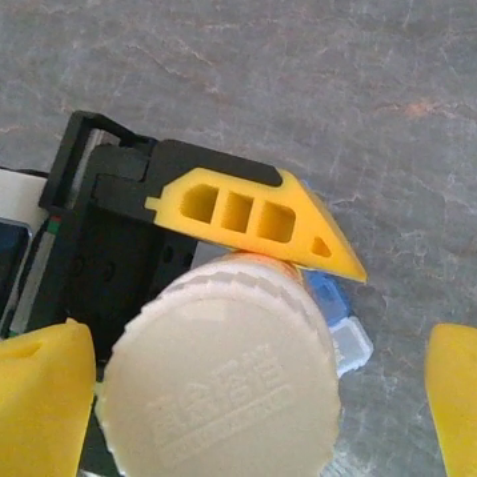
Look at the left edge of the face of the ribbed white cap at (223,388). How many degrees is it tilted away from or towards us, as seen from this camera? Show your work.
Normal (right, down, forward): x=-0.06, y=0.00, z=-1.00
Result: away by 5°
